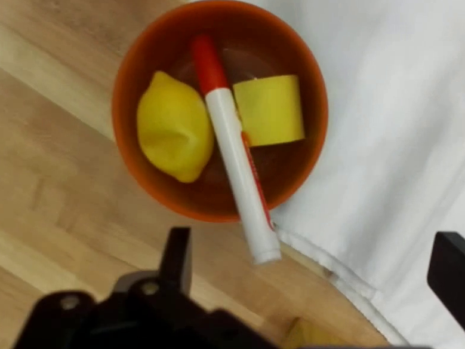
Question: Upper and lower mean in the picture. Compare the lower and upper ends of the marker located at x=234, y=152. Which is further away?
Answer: Upper

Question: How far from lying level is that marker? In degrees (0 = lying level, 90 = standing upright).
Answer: 19°

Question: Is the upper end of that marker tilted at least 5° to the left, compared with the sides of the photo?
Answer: Yes

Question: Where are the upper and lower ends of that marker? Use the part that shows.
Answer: x=199, y=36 and x=267, y=262

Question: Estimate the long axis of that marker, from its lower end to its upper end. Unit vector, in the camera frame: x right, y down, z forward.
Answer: [-0.28, -0.94, 0.19]

